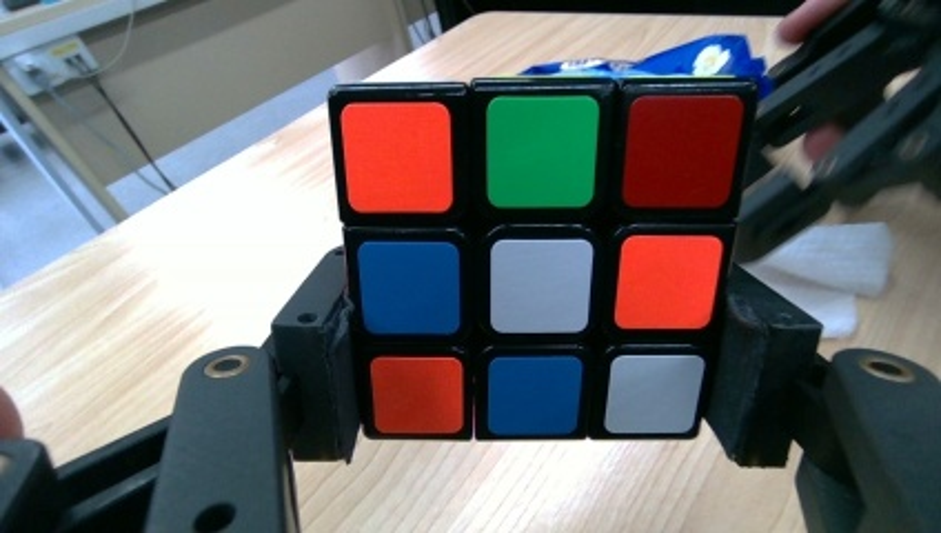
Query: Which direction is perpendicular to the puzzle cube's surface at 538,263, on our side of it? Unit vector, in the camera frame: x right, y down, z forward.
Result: [-0.04, 0.30, -0.95]
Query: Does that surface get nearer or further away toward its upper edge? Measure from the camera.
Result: Nearer.
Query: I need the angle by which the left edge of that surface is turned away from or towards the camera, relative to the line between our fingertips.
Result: 2 degrees away.
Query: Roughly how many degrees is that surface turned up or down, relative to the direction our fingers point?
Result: 0 degrees.
